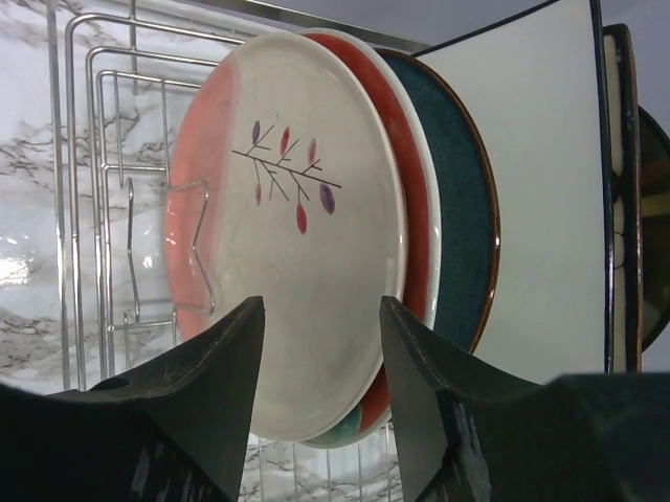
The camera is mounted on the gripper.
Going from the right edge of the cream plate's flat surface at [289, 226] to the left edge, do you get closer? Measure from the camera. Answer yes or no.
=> No.
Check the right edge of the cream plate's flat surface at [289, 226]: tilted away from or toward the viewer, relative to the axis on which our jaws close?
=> Toward.
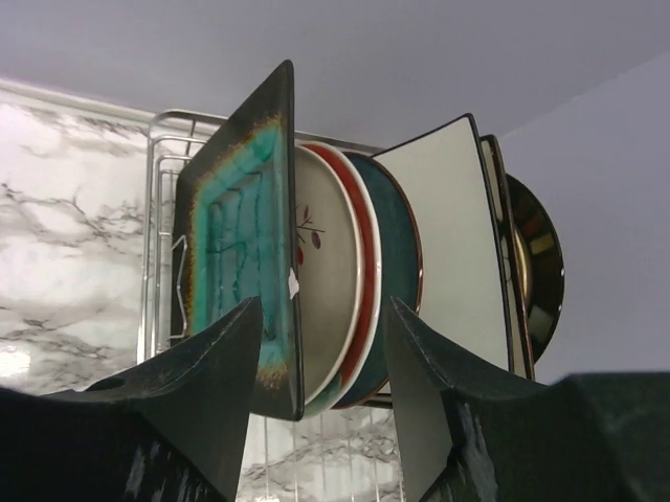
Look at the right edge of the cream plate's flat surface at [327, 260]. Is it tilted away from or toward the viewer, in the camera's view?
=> Toward.
